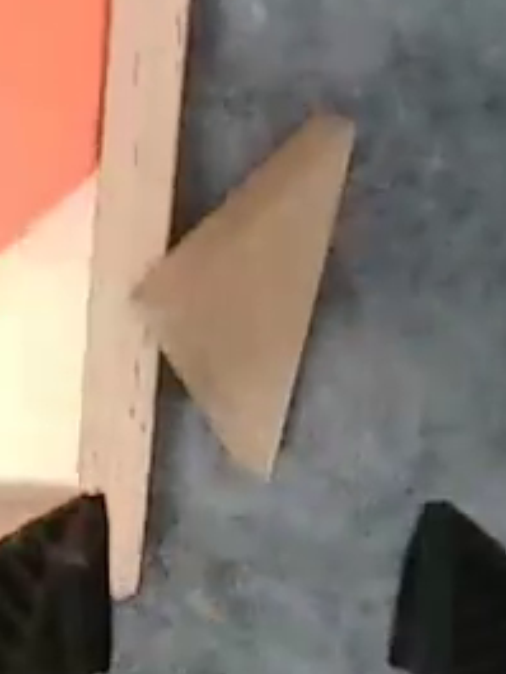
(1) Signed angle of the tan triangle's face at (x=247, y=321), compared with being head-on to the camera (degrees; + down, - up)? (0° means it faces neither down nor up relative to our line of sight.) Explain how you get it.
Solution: Normal (right, down, forward): (0.29, 0.35, -0.89)
Result: 21
